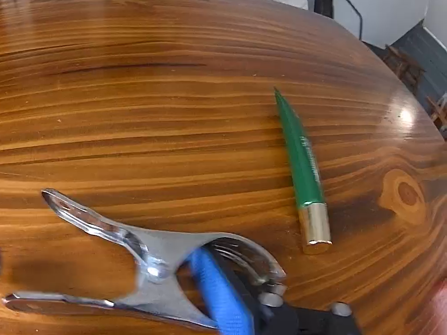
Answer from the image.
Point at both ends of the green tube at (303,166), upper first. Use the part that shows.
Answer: (278,89) and (317,247)
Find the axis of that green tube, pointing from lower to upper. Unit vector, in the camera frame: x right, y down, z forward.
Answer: x=-0.04, y=-0.79, z=0.62
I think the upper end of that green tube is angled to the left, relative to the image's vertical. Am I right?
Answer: Yes.
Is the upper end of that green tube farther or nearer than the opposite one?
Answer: Farther.
